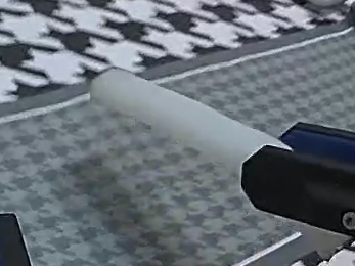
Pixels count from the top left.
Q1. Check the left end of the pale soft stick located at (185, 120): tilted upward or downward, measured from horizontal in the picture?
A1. Up

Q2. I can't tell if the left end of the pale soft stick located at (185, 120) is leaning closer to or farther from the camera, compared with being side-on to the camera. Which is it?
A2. Farther

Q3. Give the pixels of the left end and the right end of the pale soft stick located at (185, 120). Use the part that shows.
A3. (94, 76) and (274, 164)

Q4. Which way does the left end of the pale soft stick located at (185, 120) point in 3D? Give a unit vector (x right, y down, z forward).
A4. x=-0.77, y=-0.38, z=0.51

